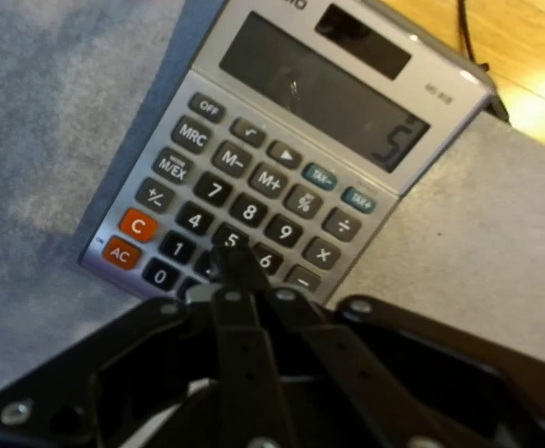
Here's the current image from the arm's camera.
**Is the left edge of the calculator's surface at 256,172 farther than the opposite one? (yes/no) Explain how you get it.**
Normal (right, down, forward): x=0.25, y=0.23, z=-0.94
Result: No.

